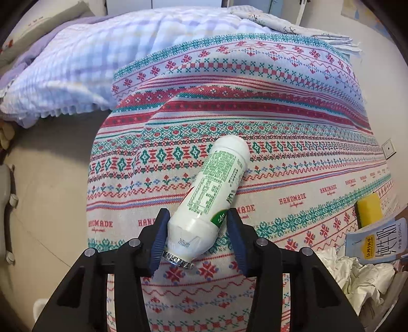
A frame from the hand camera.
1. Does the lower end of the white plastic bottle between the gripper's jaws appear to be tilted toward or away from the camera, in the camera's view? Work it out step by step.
Ends: lower (175,265); upper (239,137)
Axis, upper to lower (right, down, forward): (-0.43, 0.77, -0.48)
Result: Toward the camera.
